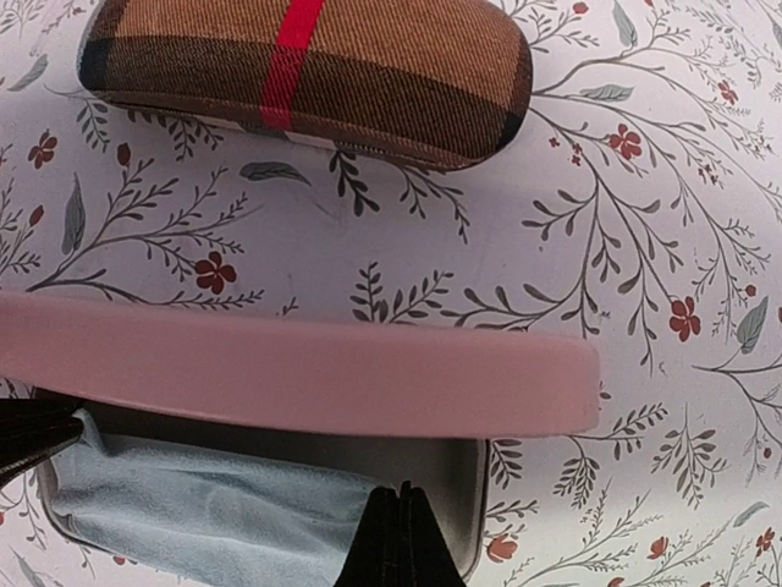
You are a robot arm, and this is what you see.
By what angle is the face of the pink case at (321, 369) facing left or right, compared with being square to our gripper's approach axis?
Right by 5 degrees.
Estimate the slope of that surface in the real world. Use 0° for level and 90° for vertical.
4 degrees.
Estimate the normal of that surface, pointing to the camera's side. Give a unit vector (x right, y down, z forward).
[0.06, -0.11, -0.99]
